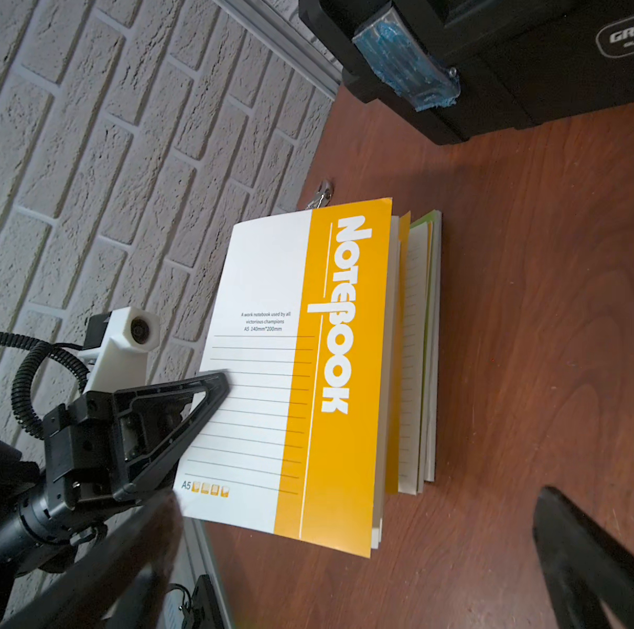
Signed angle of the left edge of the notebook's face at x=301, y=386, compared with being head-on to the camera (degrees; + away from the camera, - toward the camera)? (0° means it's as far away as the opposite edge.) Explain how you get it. Normal (right, down, forward): x=-0.49, y=-0.29, z=-0.82
Result: 32
